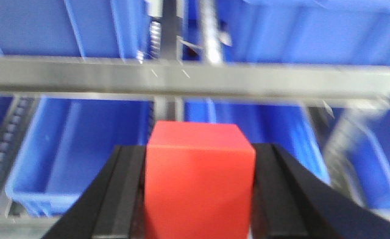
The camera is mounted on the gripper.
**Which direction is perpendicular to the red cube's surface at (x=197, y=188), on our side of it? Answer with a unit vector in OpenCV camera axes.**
x=0.05, y=0.37, z=-0.93

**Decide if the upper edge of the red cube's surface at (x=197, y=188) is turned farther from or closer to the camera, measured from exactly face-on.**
Closer to the camera.

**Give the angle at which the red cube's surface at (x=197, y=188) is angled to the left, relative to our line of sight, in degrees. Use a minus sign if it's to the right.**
-4

